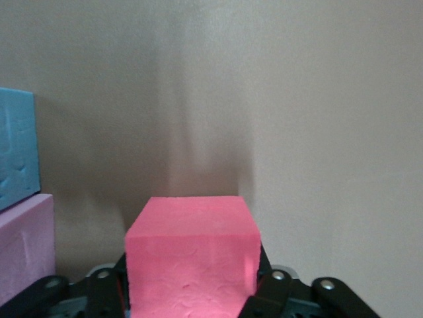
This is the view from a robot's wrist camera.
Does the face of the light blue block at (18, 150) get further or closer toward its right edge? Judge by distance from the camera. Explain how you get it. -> Normal (right, down, forward): (0.99, 0.00, 0.13)
Result: Further
